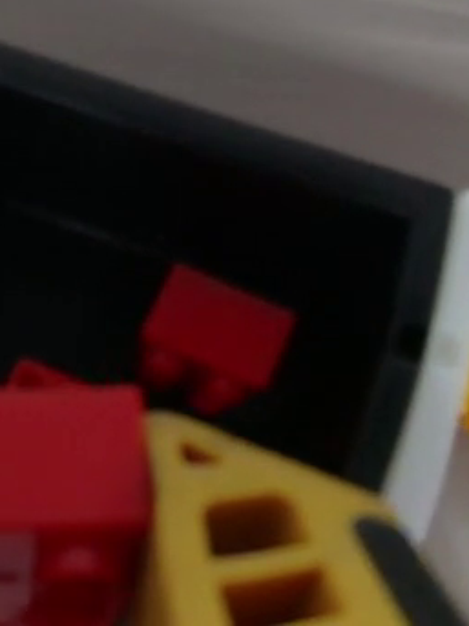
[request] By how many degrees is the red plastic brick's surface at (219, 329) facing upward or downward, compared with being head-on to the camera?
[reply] 5° upward
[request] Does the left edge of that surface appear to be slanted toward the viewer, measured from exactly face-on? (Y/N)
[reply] Y
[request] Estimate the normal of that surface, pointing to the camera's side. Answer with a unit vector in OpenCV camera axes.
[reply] (0.16, -0.10, -0.98)
